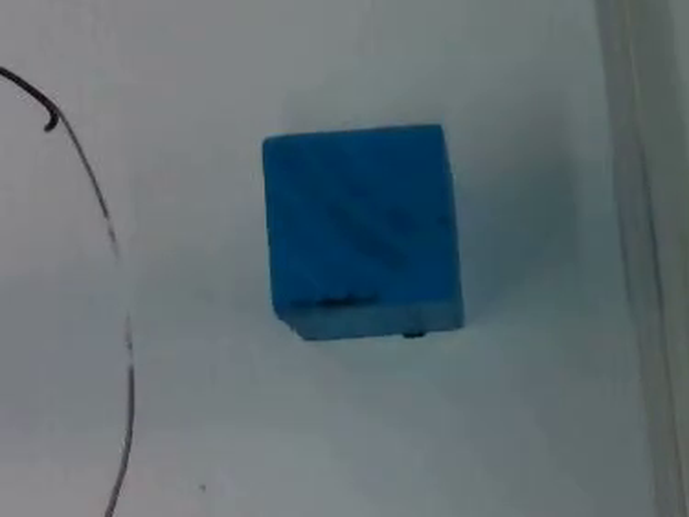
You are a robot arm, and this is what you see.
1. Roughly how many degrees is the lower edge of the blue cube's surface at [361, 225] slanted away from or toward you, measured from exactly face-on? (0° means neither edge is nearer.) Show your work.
Normal (right, down, forward): (-0.15, -0.26, -0.95)
Result: 17 degrees toward me.
